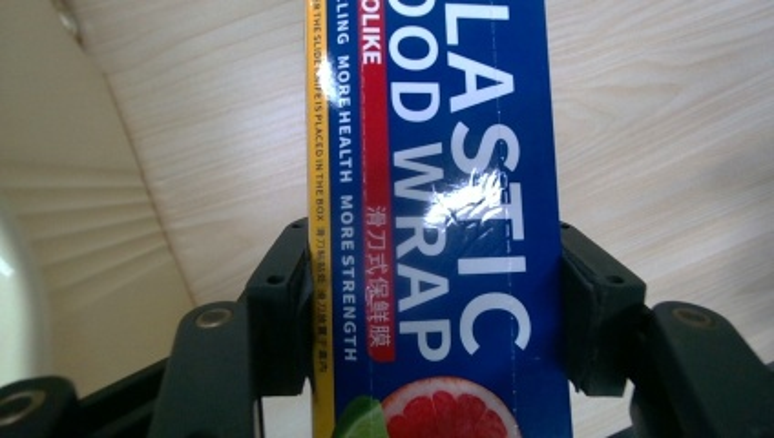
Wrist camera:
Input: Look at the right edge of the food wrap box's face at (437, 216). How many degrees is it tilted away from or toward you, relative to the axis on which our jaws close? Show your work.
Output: Normal (right, down, forward): x=0.08, y=-0.13, z=-0.99
Line between the fingertips: x=1.00, y=0.01, z=0.00
Result: Away by 4°.
